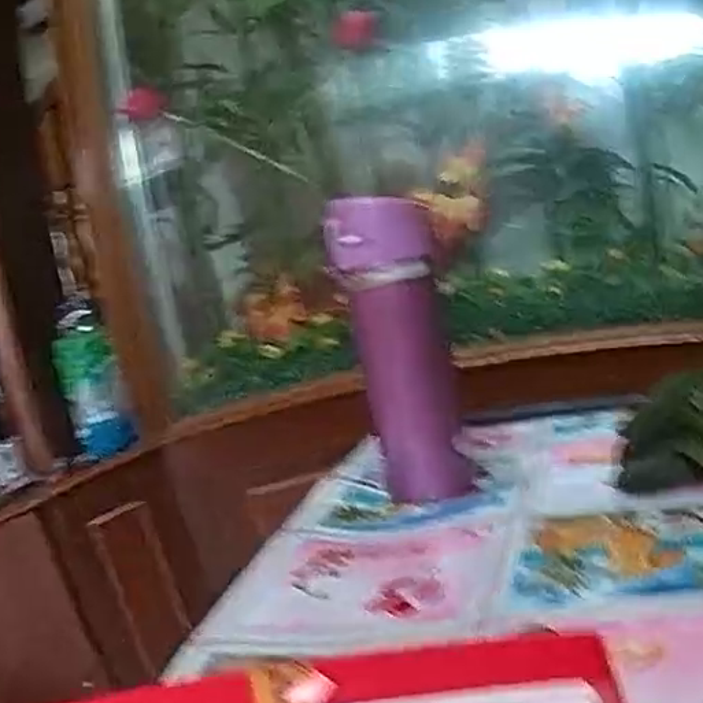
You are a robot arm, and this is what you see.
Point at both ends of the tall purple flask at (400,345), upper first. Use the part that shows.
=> (371,190) and (433,502)
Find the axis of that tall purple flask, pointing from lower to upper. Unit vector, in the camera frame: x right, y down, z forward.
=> [-0.23, -0.97, -0.10]
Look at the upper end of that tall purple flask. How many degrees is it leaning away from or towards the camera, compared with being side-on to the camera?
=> Towards the camera by 6°
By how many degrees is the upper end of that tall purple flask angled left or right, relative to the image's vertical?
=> Left by 11°
